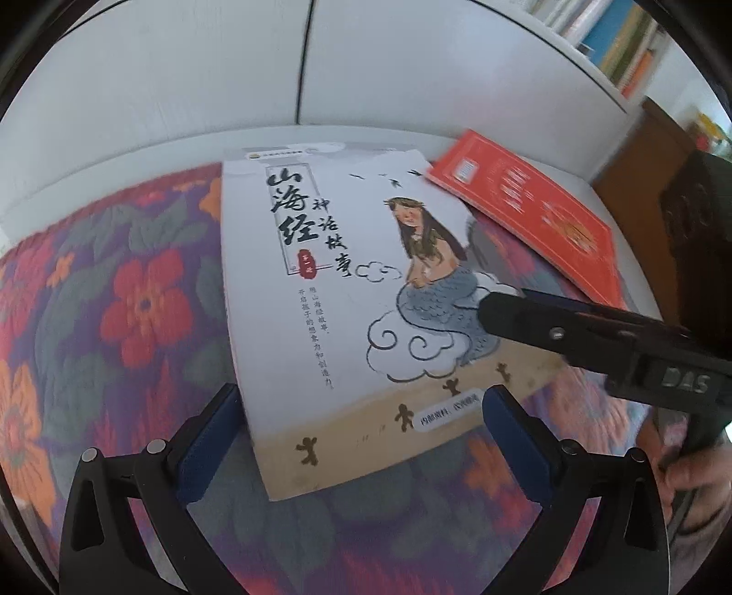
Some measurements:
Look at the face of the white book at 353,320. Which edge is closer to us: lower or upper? Lower.
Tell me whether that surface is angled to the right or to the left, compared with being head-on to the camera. Right.
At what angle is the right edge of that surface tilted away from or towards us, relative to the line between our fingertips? 10° away.
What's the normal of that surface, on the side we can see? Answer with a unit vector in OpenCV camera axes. (0.20, -0.47, -0.86)
